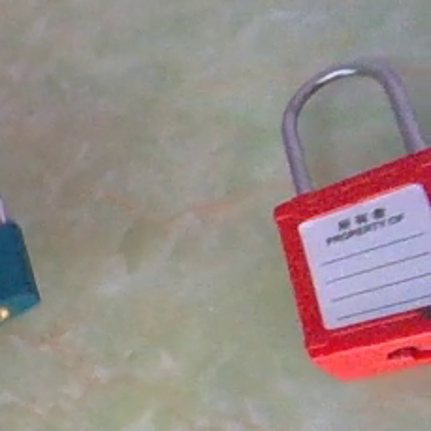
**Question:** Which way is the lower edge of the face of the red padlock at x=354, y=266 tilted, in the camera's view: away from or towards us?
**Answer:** Towards.

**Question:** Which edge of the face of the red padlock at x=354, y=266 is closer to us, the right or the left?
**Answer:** Right.

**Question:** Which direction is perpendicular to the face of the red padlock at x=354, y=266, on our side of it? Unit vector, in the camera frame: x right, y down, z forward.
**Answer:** x=-0.48, y=-0.38, z=-0.80

